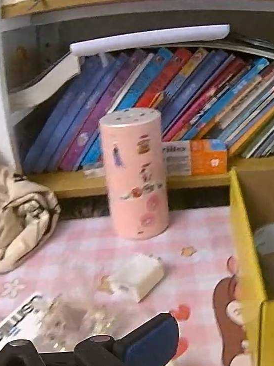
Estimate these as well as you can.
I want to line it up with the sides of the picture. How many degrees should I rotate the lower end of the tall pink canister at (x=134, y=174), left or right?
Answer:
turn it 6° left
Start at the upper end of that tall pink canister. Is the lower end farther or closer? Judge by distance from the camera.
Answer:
farther
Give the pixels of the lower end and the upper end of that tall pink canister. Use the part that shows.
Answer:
(x=143, y=240) and (x=129, y=108)
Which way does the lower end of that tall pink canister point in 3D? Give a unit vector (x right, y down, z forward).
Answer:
[0.11, 0.91, 0.39]
